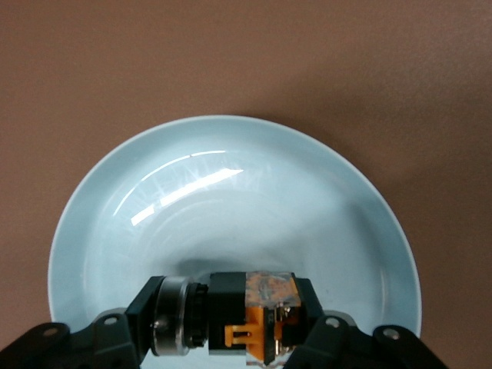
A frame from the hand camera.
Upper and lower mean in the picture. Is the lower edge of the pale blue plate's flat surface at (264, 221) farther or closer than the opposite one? Farther
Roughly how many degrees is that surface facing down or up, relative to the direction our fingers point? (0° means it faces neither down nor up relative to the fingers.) Down by 2 degrees
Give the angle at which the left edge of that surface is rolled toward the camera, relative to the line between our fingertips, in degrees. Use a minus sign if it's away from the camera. -10
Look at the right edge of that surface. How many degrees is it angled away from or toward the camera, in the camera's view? Toward the camera by 7 degrees
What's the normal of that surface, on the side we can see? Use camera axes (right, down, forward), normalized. (-0.17, 0.12, -0.98)
